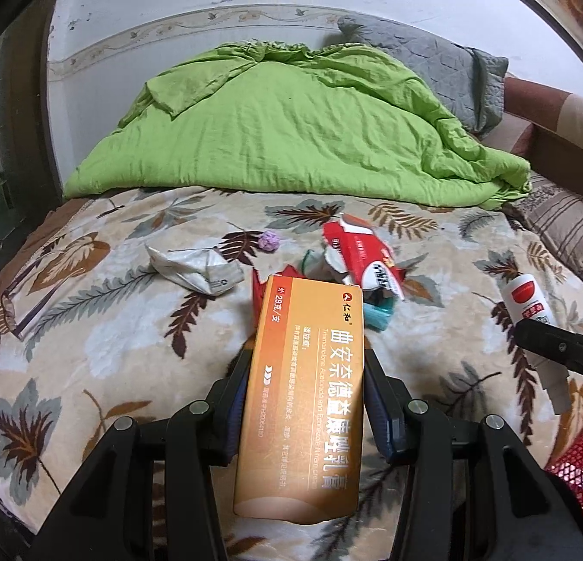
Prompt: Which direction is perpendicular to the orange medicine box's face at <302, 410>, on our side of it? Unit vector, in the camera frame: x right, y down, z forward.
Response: x=0.14, y=-0.59, z=-0.80

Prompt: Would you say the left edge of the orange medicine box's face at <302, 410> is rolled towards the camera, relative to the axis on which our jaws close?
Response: Yep.

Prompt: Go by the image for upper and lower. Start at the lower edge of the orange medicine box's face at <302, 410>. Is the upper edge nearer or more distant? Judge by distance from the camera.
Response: More distant.

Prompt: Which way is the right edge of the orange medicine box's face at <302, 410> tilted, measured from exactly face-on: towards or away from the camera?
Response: Away.

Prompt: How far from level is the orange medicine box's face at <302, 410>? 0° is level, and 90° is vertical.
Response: 16 deg.

